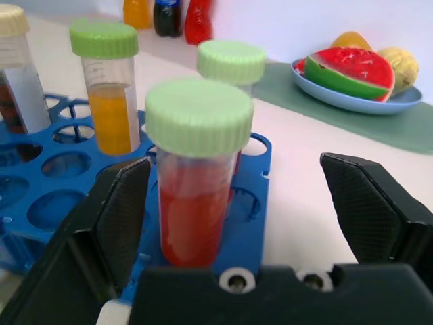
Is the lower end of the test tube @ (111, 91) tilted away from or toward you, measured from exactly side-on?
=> away from me
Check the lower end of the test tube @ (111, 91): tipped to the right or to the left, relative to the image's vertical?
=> to the right
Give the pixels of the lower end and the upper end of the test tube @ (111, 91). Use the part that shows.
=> (121, 154) and (101, 20)
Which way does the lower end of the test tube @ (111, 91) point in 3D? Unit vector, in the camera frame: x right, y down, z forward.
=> x=-0.12, y=0.74, z=0.67
